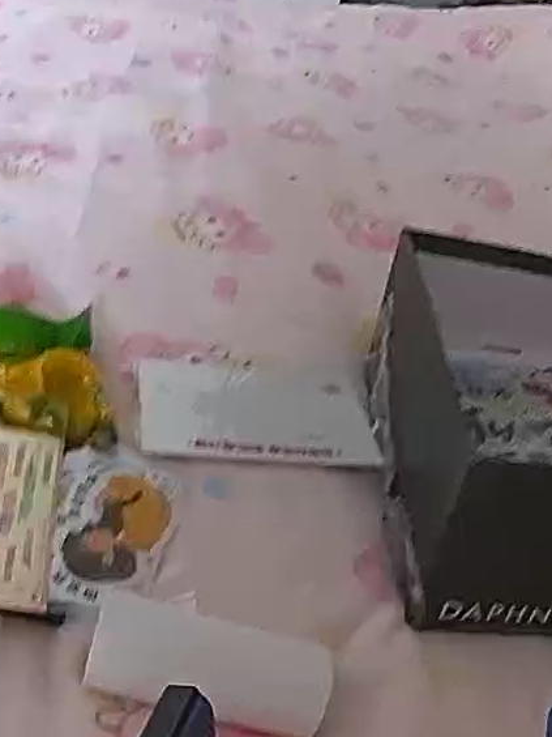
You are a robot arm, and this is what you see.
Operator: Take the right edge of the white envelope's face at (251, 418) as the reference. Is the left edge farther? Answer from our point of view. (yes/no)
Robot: no
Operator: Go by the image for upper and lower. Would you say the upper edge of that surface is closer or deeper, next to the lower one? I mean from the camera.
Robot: deeper
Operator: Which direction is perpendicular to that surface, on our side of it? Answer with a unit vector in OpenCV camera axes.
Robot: [0.22, -0.81, -0.54]
